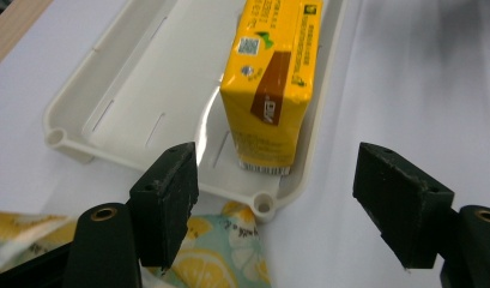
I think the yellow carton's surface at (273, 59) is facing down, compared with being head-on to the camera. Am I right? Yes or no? No
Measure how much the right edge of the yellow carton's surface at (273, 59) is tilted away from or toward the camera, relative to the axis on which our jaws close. 3 degrees toward
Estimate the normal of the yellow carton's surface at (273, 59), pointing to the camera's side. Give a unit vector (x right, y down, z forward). x=-0.08, y=-0.39, z=-0.92
